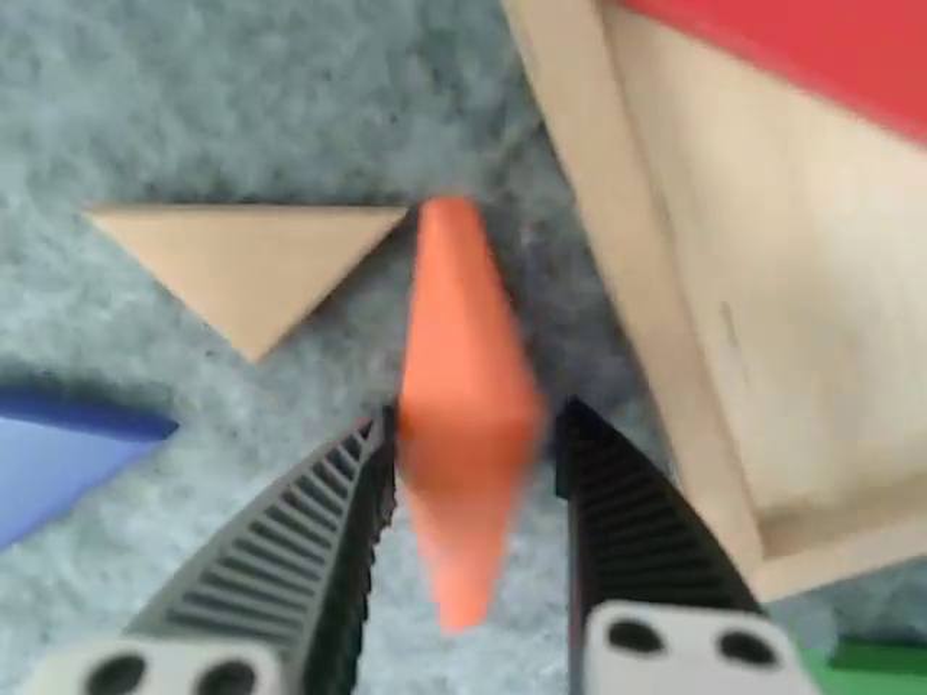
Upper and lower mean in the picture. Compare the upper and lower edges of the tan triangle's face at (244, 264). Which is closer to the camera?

upper

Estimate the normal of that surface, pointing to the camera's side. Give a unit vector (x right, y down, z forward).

[0.00, 0.38, -0.93]

